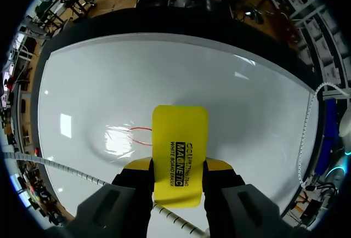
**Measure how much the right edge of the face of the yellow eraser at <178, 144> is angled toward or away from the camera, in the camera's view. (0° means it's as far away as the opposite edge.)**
Away by 2 degrees.

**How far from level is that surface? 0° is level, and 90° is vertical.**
7 degrees.

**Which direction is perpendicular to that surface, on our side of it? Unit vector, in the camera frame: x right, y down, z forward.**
x=0.00, y=-0.05, z=-1.00

